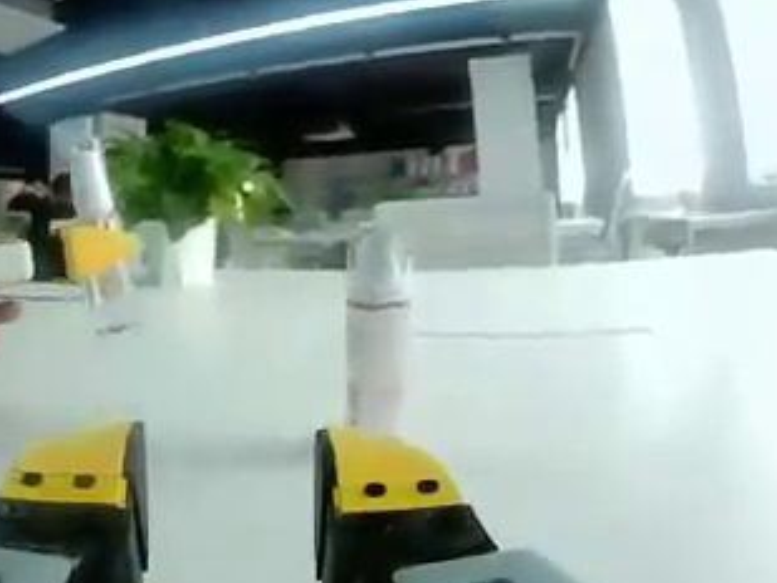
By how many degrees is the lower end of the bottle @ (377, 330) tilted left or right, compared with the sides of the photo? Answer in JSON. {"direction": "left", "degrees": 2}
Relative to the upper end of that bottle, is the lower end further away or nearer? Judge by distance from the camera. Further away.
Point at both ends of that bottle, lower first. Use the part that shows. (372, 433) and (379, 227)
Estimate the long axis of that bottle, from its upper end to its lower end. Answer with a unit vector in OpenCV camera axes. [-0.01, 1.00, 0.09]
